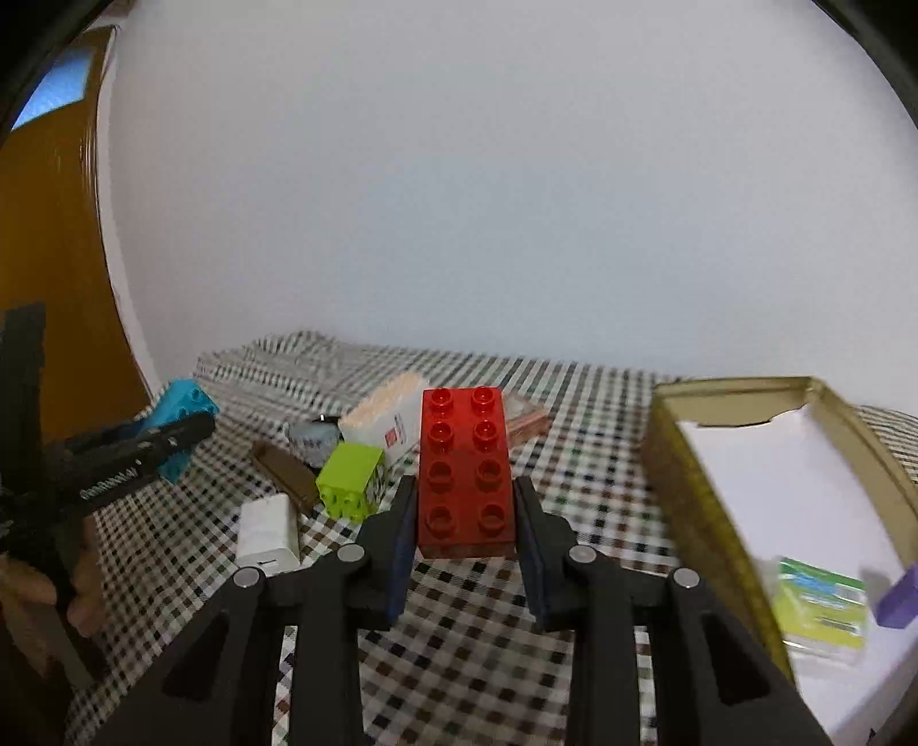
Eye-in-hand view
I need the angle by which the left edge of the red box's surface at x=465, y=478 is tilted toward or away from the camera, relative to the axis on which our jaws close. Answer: Away from the camera by 2 degrees.
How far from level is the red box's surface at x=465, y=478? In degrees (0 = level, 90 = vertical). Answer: 22 degrees.
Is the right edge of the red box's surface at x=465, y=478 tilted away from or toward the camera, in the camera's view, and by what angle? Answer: Toward the camera by 2 degrees.
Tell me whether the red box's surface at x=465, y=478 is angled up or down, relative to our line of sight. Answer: Up.
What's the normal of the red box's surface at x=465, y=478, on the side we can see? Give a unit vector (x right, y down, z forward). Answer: x=-0.04, y=-0.64, z=-0.77
